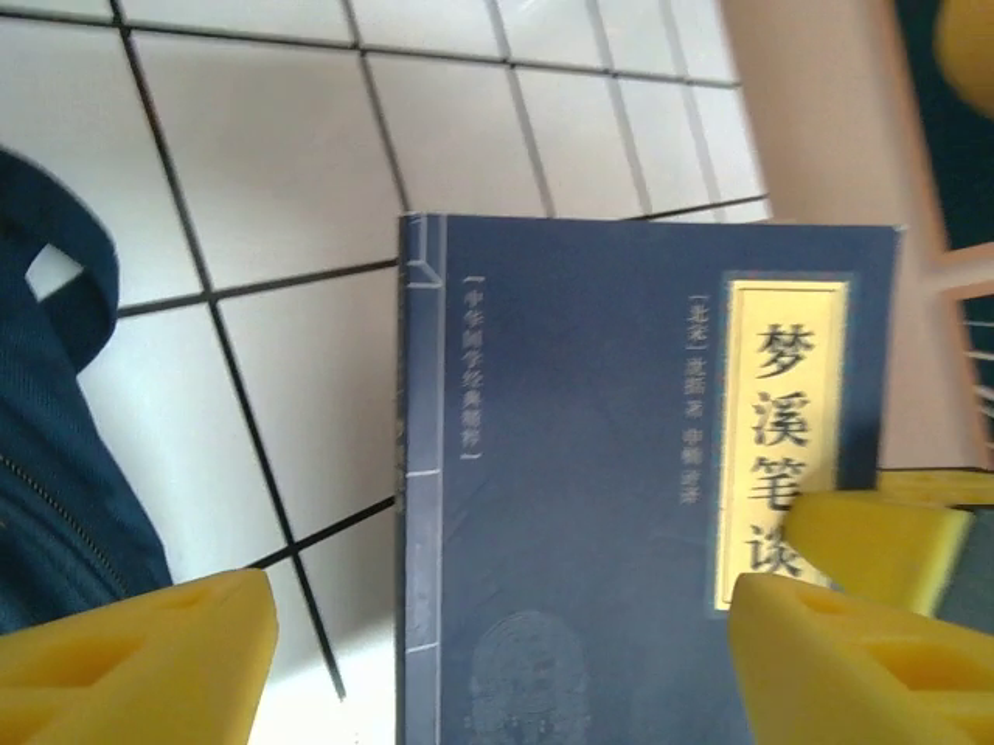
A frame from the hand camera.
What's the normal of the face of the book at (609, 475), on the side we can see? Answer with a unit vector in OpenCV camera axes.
(0.10, 0.14, -0.98)
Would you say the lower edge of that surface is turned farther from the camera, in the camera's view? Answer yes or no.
Yes
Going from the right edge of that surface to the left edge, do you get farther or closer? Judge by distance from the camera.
Closer
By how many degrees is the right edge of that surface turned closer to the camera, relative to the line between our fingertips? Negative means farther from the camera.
-6
